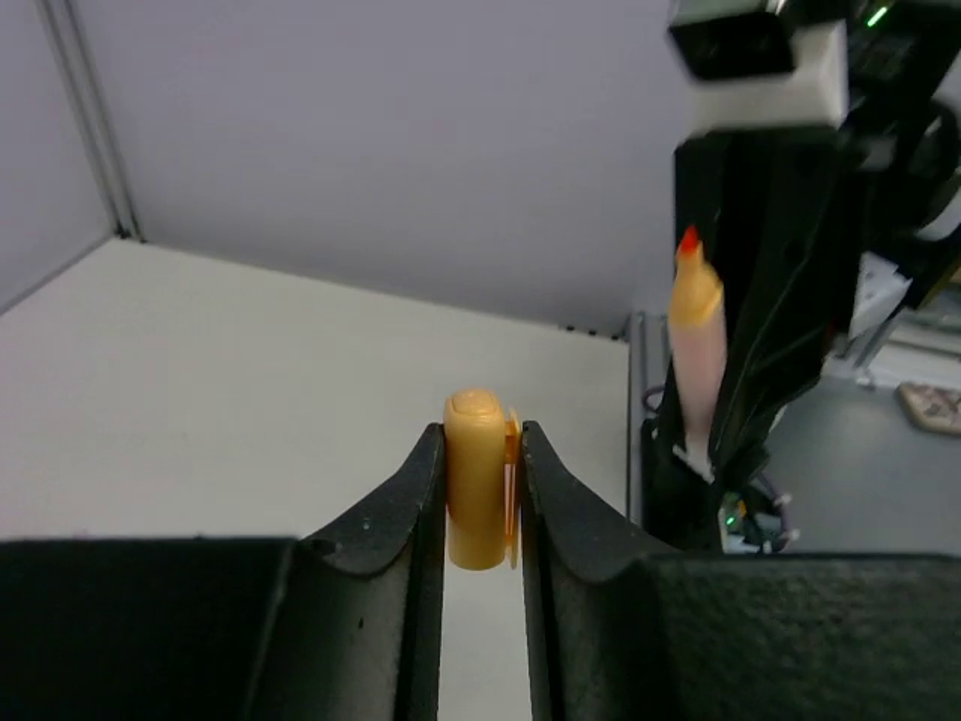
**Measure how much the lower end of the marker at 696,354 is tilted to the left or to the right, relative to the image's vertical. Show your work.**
Ends: lower 696,480; upper 696,226
Result: 0 deg.

